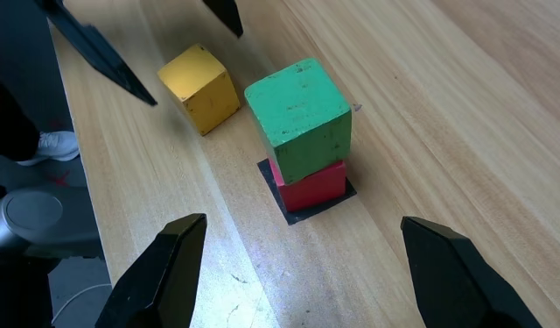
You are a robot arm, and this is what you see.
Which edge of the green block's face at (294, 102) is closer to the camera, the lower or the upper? Lower.
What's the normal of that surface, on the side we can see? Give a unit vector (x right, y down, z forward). [-0.17, -0.52, -0.84]
